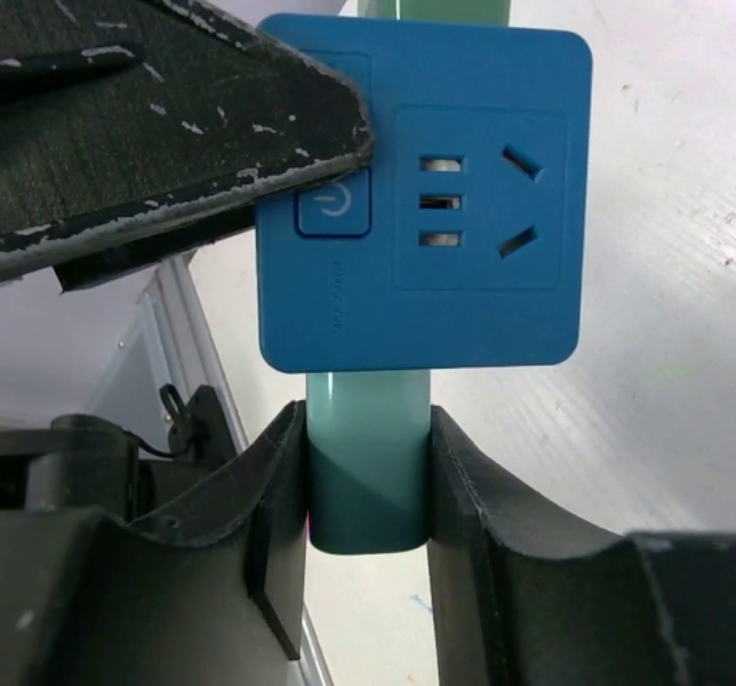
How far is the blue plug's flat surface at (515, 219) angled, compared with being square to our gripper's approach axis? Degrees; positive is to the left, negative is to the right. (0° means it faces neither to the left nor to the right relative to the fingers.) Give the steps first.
Normal (right, down, forward): (0.12, 0.14, -0.98)
Fingers: (0.01, -0.76, 0.65)
Result: -10

